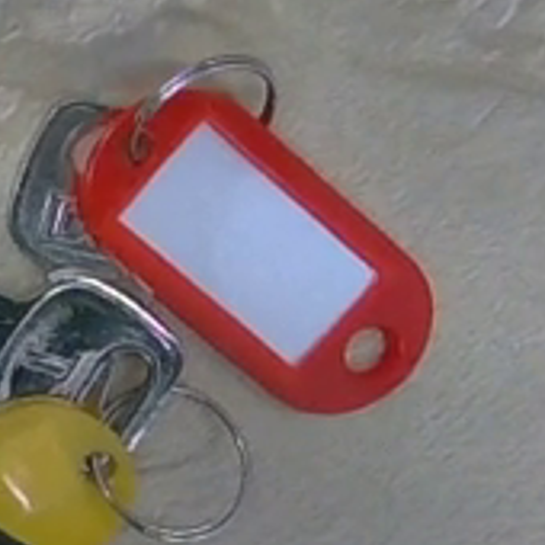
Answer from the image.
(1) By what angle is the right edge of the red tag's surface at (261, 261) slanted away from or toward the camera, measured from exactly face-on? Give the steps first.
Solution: Normal (right, down, forward): x=0.43, y=0.25, z=-0.87
Result: 26 deg away from the camera
